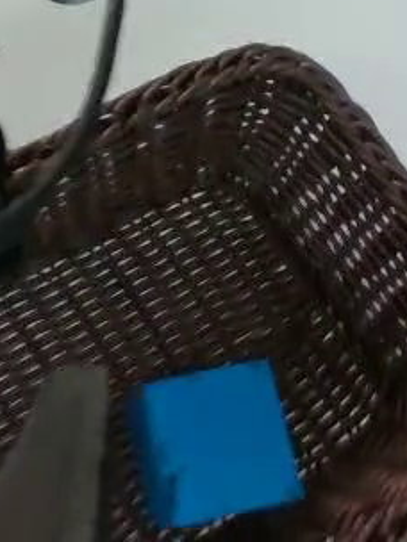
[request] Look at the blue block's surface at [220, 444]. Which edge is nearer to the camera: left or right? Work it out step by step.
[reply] Normal (right, down, forward): [0.19, -0.29, -0.94]
Result: the left edge
